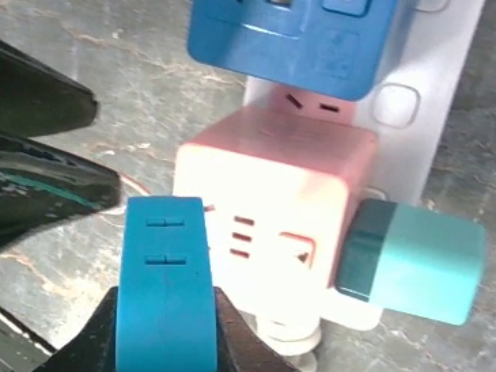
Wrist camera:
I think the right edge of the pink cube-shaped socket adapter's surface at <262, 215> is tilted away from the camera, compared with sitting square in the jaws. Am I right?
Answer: no
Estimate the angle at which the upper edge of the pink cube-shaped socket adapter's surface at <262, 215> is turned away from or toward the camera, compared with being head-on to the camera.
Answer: 21° toward
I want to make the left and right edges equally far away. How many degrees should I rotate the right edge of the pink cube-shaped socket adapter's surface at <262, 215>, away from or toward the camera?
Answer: turn it 19° away from the camera
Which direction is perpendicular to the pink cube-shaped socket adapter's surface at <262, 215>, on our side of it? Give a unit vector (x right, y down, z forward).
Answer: [-0.33, 0.30, -0.90]
